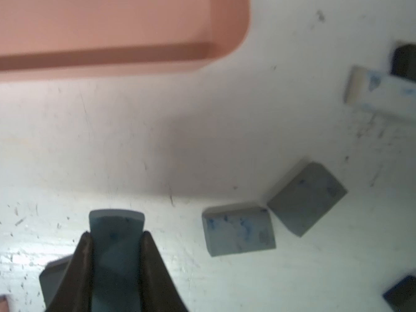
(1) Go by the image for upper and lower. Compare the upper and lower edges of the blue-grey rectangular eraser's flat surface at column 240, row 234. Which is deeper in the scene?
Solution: lower
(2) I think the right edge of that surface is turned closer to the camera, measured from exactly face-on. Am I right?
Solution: no
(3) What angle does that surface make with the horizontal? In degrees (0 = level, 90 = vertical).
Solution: 1 degree
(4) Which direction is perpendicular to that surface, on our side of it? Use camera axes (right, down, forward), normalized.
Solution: (0.31, 0.07, -0.95)
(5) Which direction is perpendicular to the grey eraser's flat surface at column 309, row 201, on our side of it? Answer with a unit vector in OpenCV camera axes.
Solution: (0.28, 0.06, -0.96)
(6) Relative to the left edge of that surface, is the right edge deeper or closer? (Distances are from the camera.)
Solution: deeper
